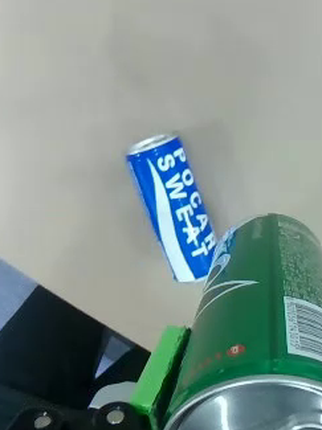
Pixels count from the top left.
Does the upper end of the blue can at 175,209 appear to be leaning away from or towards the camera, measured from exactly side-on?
Towards the camera
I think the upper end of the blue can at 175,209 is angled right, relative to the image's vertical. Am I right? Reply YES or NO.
NO
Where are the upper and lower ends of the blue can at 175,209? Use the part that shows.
152,137 and 198,280
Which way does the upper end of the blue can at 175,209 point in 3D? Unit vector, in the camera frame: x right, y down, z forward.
(-0.31, -0.92, -0.23)
